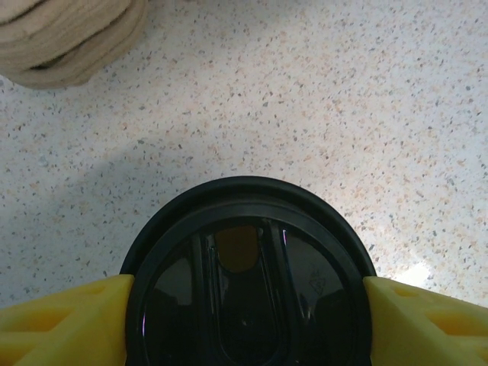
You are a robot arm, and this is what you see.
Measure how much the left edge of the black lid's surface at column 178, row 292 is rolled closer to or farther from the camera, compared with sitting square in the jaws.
Closer by 4 deg
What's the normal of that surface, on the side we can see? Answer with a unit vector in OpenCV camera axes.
x=0.06, y=-0.15, z=-0.99
